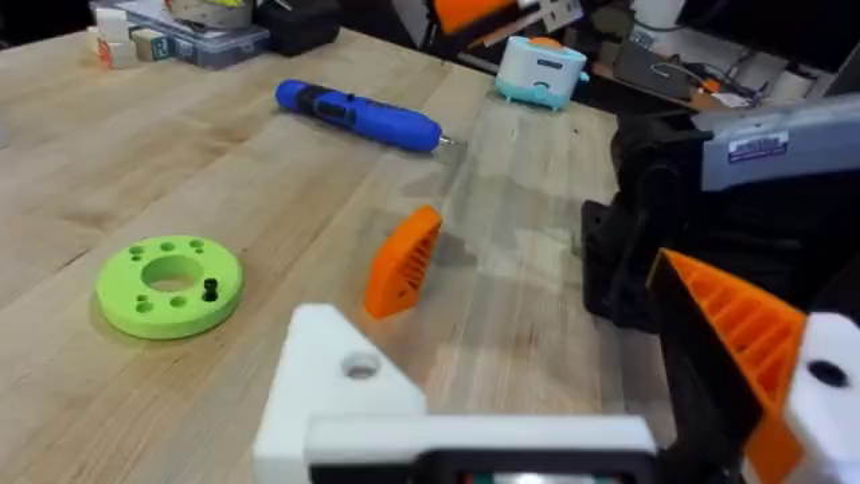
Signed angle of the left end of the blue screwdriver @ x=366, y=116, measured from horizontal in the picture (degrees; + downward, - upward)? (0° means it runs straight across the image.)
-16
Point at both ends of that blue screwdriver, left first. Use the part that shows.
x=276, y=89 and x=450, y=141
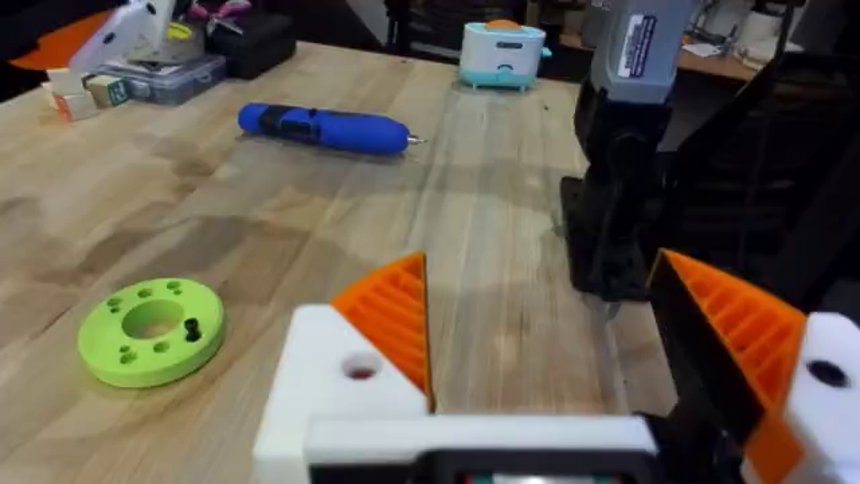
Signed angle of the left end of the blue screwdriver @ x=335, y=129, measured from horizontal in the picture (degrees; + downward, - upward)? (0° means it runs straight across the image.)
-8
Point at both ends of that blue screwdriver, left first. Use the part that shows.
x=238, y=116 and x=424, y=142
